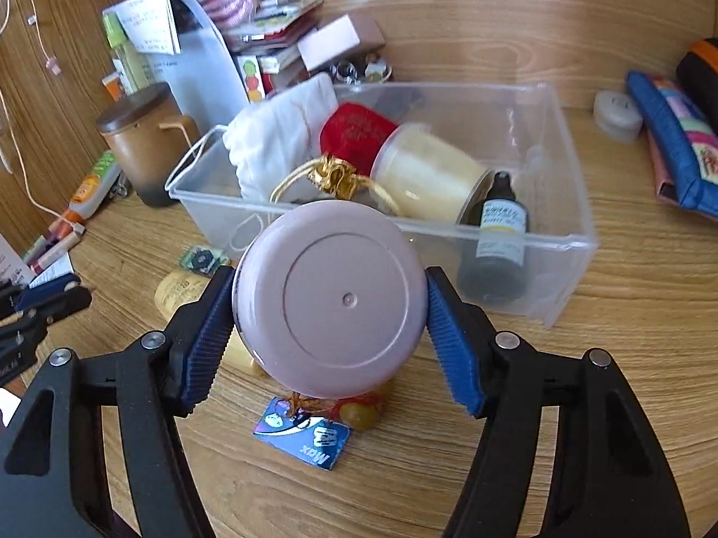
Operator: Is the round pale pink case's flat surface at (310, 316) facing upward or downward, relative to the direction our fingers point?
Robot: Upward.
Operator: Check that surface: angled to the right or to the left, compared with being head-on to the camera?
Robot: To the right.
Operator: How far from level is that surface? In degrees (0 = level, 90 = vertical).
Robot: 44 degrees.
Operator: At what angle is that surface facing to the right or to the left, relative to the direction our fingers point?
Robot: 19 degrees to the right.
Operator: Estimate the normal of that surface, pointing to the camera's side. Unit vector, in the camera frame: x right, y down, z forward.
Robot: (0.37, -0.07, -0.93)
